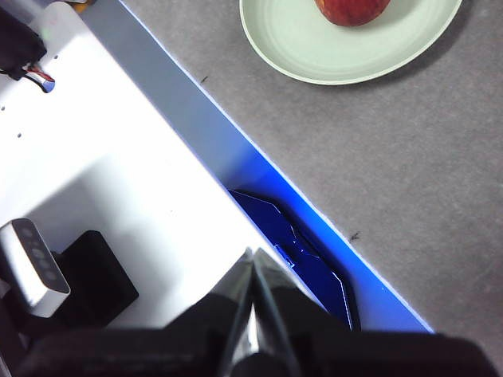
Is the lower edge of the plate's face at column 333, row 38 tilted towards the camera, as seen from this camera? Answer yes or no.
yes

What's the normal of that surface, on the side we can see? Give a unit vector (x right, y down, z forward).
x=-0.30, y=-0.23, z=-0.93

